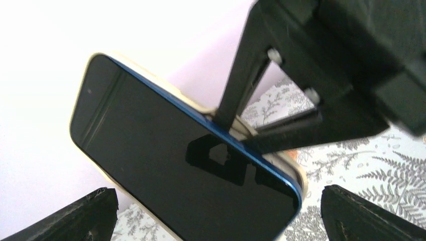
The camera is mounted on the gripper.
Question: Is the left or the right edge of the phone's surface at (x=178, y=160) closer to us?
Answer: right

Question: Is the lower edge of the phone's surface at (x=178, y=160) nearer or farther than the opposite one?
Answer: farther

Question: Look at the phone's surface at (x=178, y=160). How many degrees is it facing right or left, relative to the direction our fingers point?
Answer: 22 deg left

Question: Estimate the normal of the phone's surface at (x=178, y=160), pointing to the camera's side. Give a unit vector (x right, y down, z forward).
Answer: (-0.38, 0.18, -0.91)

